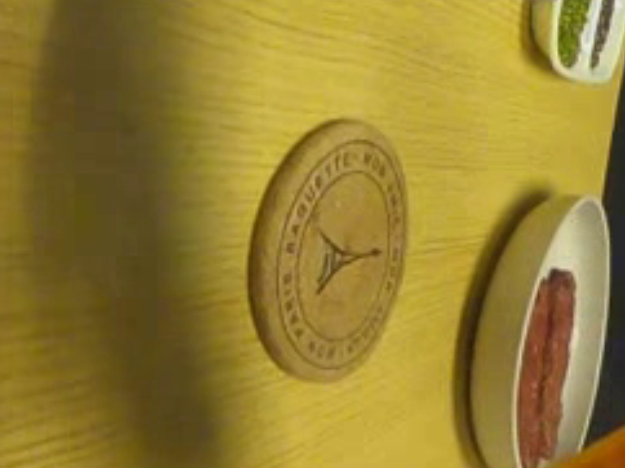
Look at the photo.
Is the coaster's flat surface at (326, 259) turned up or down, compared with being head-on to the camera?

Down

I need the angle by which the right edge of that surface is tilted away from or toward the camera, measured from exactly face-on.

Away from the camera by 59°

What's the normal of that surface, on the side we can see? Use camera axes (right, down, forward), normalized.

(0.84, 0.17, -0.52)

